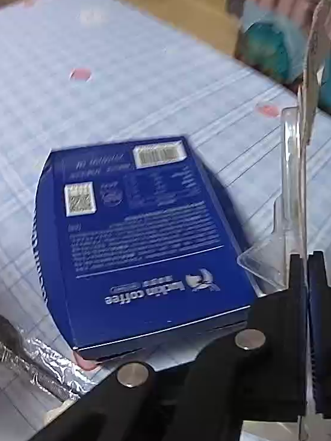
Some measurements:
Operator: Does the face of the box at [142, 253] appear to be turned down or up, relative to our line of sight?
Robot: Up
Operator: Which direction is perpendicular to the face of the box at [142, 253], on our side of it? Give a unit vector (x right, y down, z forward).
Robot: (0.04, -0.61, -0.79)
